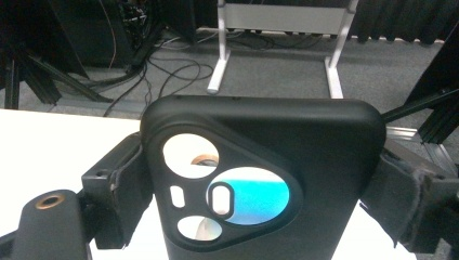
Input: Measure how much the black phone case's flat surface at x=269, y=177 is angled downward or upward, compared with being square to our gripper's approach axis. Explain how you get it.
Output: Normal (right, down, forward): [-0.04, 0.42, -0.91]
Fingers: [-0.01, -0.31, 0.95]
Result: down by 7°
